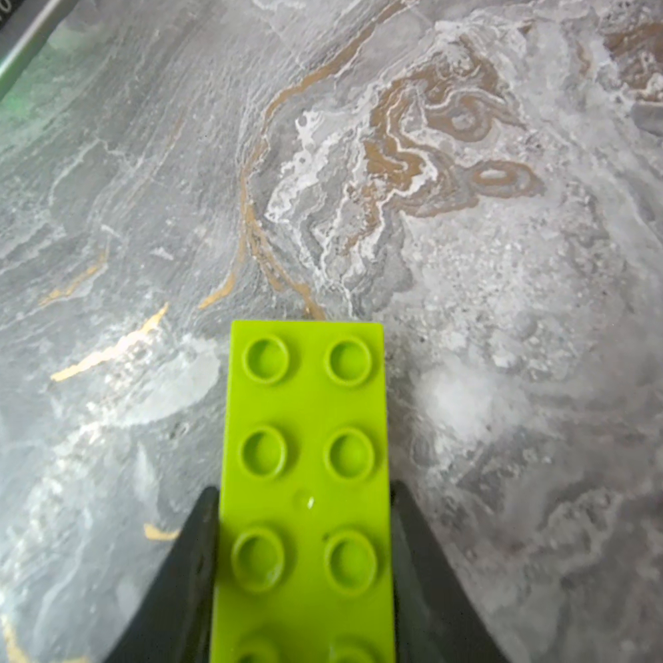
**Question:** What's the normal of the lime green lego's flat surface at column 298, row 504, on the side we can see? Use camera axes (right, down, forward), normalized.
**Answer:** [0.06, -0.26, -0.96]

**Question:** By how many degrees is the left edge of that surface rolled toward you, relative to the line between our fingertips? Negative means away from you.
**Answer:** 0

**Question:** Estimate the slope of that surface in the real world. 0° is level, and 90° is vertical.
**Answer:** 7 degrees.

